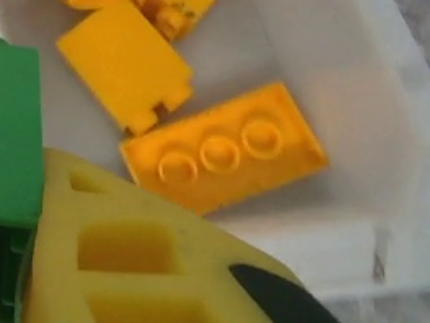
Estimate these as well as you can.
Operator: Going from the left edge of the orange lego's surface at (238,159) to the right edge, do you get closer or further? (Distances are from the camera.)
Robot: Further
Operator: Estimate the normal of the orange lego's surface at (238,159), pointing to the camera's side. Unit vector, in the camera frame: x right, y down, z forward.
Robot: x=0.17, y=-0.05, z=-0.98
